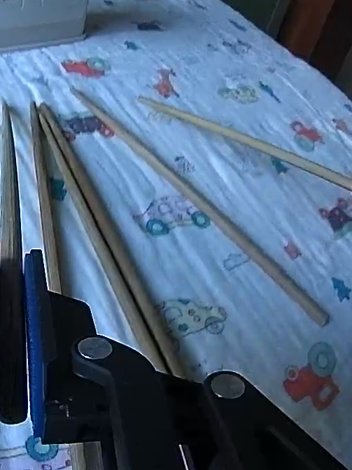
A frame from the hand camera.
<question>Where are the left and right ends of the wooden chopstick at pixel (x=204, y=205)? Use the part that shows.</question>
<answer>(x=72, y=91) and (x=326, y=324)</answer>
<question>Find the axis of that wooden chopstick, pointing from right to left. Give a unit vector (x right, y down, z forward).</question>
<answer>[-0.71, -0.68, 0.19]</answer>
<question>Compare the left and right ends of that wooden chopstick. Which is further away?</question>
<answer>The left end</answer>
